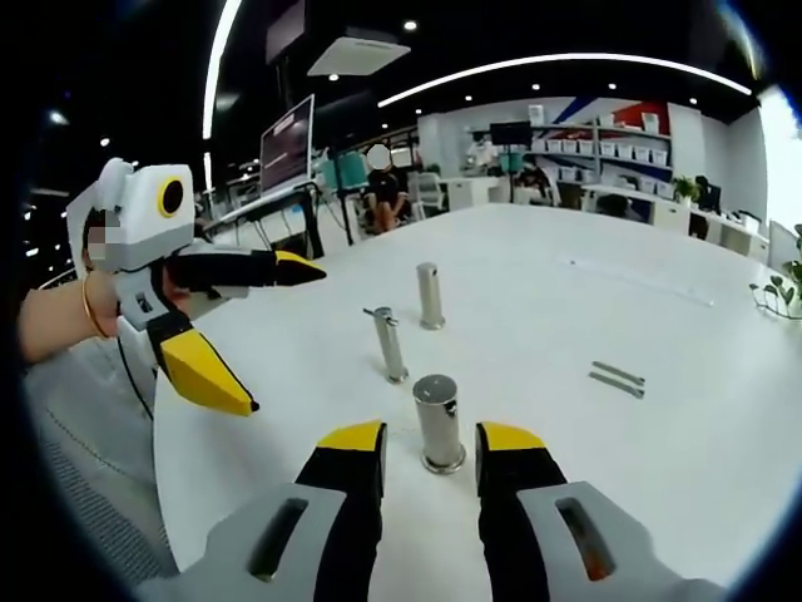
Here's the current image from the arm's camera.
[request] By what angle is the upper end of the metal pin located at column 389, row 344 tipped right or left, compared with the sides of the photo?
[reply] 13° left
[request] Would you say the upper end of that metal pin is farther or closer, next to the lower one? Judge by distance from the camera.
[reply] closer
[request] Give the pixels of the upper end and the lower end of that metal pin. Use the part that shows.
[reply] column 380, row 305 and column 398, row 383
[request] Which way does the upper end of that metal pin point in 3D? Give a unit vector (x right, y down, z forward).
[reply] [-0.15, -0.87, -0.46]
